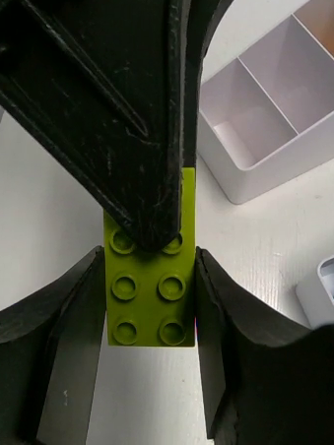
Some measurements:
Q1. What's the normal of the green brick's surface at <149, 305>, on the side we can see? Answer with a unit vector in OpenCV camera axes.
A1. x=0.00, y=0.14, z=-0.99

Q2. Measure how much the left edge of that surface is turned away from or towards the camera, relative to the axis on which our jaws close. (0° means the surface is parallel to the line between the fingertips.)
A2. 0 degrees

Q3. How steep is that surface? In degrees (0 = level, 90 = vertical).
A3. 30 degrees

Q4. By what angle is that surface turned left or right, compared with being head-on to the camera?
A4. 3 degrees left

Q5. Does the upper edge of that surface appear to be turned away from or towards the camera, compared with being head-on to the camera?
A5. Towards

